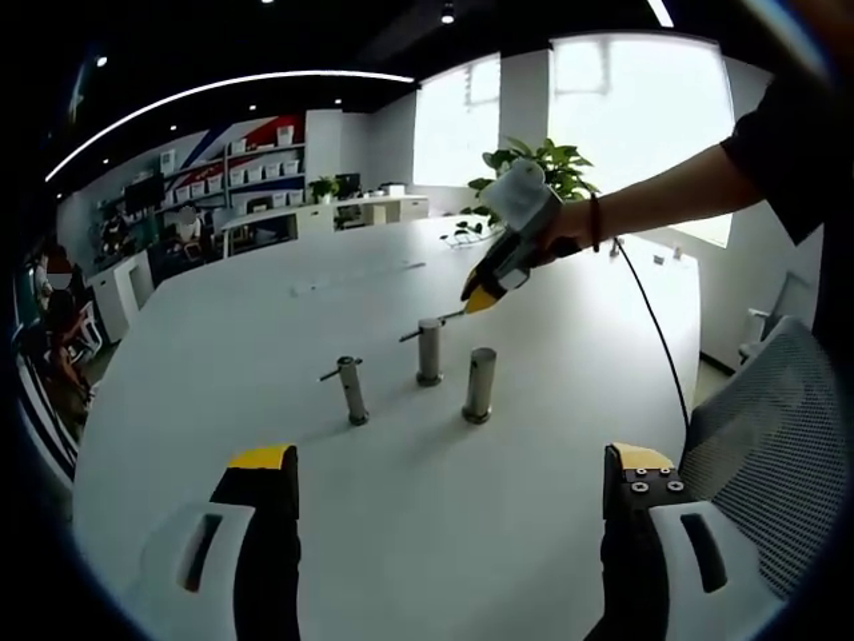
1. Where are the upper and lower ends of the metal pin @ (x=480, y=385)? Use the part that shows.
(x=485, y=347) and (x=474, y=423)
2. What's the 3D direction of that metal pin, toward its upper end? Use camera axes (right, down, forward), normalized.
[0.00, -0.88, -0.47]
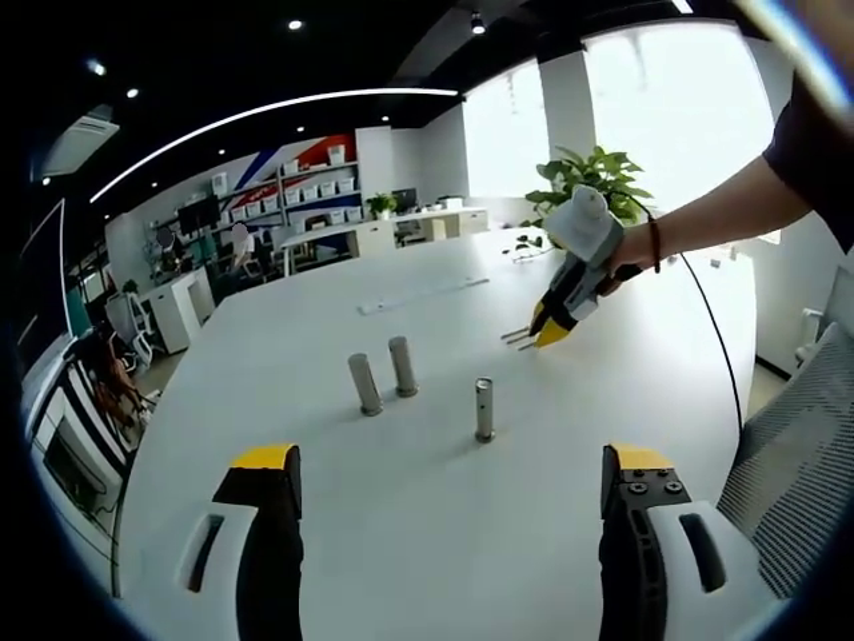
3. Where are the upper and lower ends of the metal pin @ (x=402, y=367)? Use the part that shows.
(x=396, y=337) and (x=409, y=397)
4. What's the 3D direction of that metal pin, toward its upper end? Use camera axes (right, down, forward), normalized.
[-0.12, -0.91, -0.40]
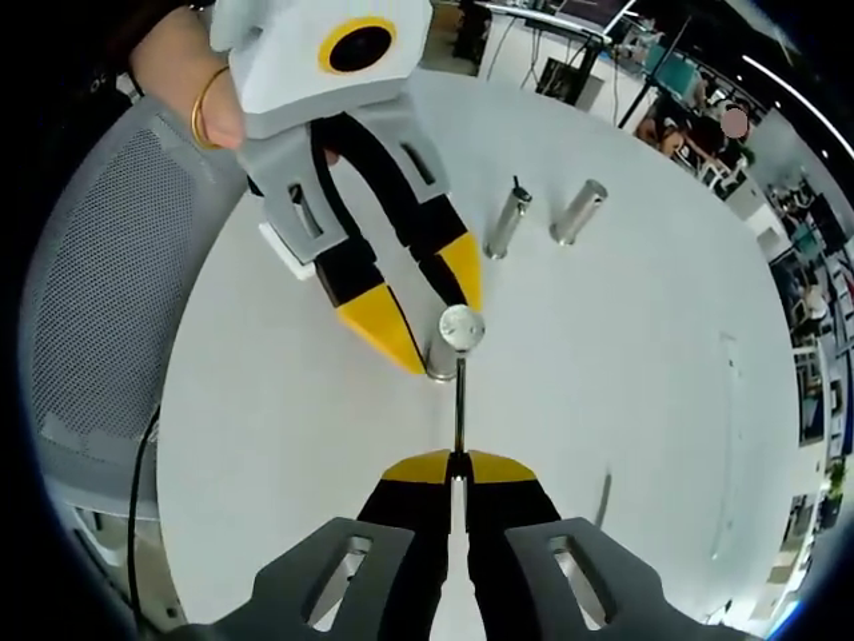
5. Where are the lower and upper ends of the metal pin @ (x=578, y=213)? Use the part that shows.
(x=556, y=240) and (x=600, y=185)
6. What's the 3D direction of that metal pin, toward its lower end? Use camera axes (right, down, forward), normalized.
[-0.11, 0.35, 0.93]
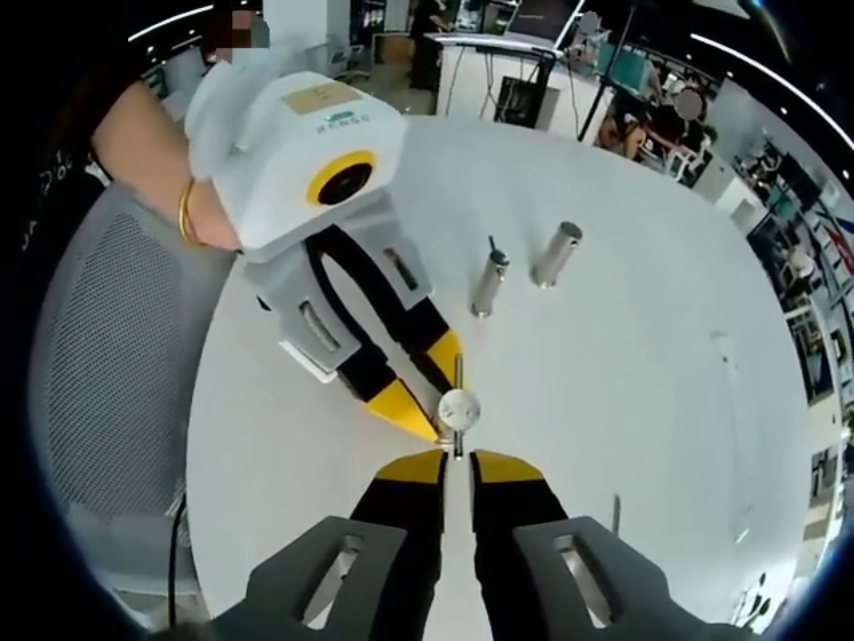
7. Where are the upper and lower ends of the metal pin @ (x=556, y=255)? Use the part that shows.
(x=575, y=224) and (x=537, y=285)
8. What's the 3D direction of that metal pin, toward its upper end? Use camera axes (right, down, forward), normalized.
[0.06, -0.49, -0.87]
